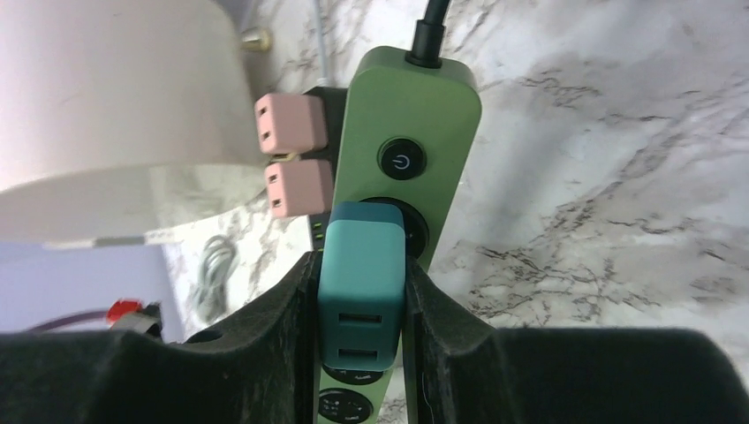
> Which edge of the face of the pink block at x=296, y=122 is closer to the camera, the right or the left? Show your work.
Normal (right, down, forward): (0.66, -0.08, -0.75)
Result: the left edge
